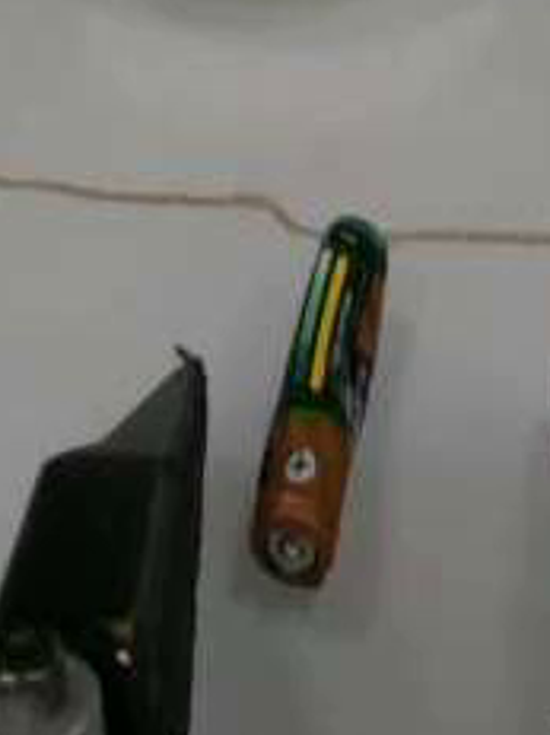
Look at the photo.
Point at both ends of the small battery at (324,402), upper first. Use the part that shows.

(364,220) and (283,581)

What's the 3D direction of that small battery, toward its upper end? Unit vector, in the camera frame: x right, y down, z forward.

[0.25, -0.73, 0.64]

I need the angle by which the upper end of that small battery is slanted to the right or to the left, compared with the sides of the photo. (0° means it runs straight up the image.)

right by 13 degrees

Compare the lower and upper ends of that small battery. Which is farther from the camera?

upper

